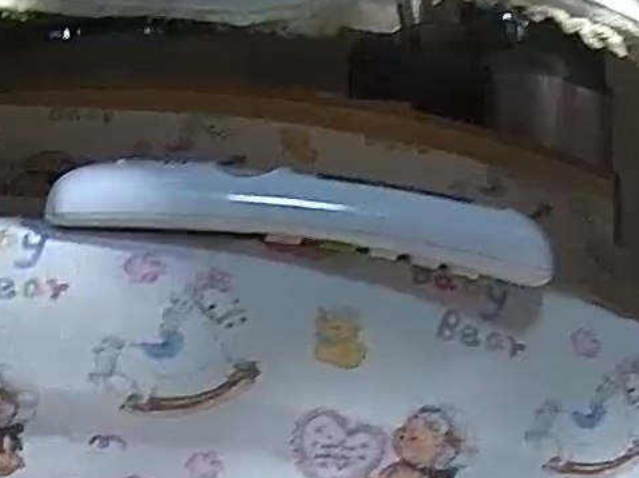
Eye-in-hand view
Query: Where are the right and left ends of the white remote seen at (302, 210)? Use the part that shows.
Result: (556, 266) and (44, 195)
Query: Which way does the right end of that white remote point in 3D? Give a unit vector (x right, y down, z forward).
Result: [0.99, 0.10, 0.02]
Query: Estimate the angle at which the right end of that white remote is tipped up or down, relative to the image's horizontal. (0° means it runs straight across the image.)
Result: 8° down
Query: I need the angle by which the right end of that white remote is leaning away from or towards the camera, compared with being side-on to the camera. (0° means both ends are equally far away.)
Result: 0°
